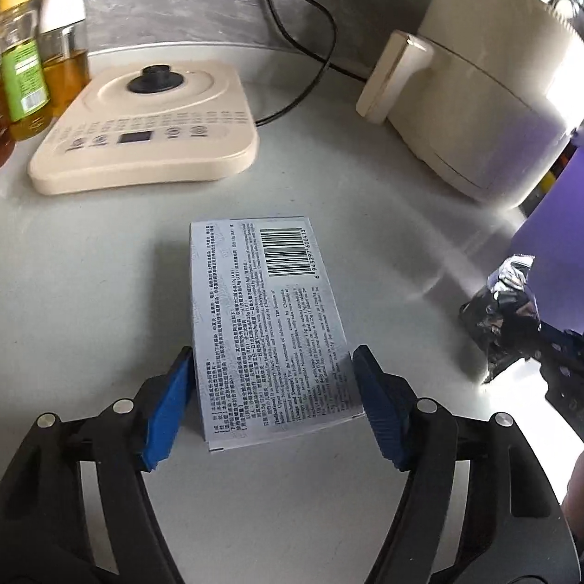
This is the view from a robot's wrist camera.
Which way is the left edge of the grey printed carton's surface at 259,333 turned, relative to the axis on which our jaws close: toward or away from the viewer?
toward
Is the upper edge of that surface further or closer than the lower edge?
further
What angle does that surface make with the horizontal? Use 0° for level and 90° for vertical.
2°
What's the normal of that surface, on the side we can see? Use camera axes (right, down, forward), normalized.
(0.22, -0.45, -0.87)
